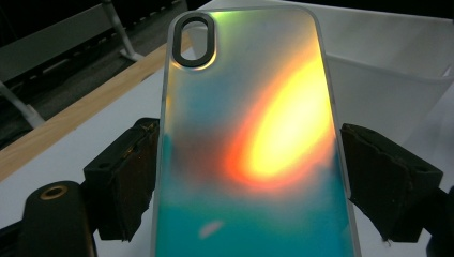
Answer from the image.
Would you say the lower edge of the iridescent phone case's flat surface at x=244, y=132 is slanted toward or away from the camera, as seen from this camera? toward
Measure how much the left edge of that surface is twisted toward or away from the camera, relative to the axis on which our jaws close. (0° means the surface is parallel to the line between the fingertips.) 1° toward
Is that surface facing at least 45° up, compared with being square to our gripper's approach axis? no
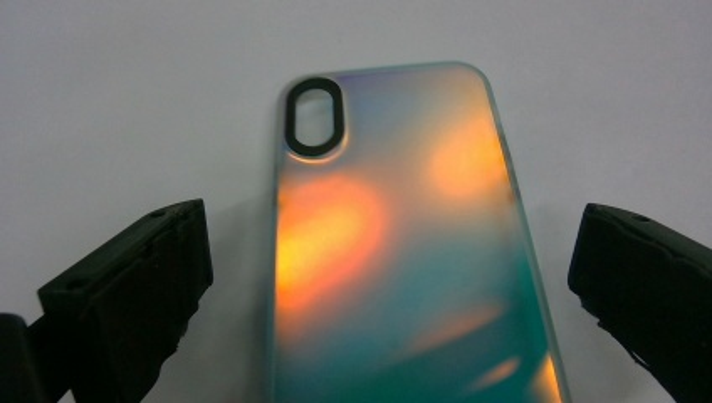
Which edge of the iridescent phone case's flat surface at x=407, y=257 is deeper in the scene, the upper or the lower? upper
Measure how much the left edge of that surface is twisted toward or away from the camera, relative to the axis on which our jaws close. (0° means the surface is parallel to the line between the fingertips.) 3° away
